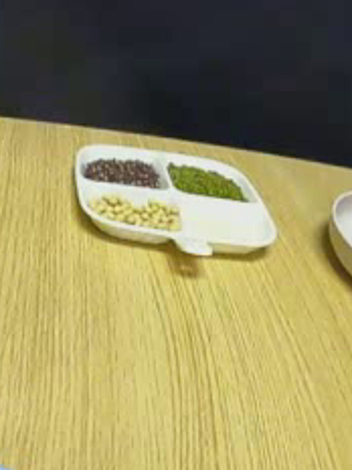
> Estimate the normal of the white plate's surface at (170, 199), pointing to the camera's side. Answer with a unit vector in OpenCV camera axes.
[0.22, -0.83, -0.50]
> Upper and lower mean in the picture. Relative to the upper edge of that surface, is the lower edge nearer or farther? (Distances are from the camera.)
nearer
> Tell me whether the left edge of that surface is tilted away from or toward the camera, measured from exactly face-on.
toward
